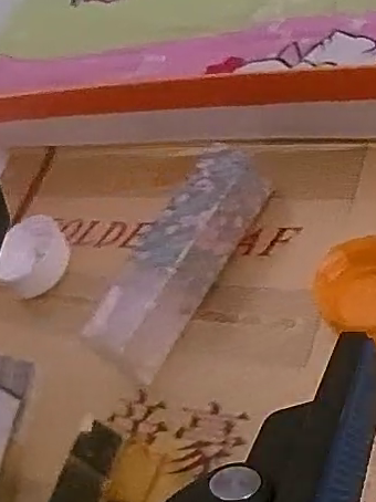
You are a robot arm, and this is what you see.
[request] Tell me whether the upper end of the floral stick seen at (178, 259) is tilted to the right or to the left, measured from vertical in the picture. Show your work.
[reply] Ends: upper (247, 154); lower (113, 367)
Result: right
